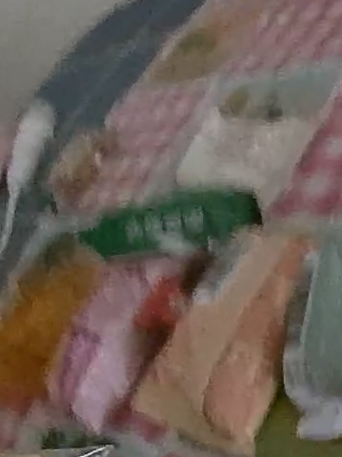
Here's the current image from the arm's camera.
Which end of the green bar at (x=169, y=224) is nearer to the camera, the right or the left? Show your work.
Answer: Ends: right (x=260, y=208); left (x=79, y=244)
Axis, left to right (right, down, forward): [0.94, -0.16, -0.30]
Result: The right end.
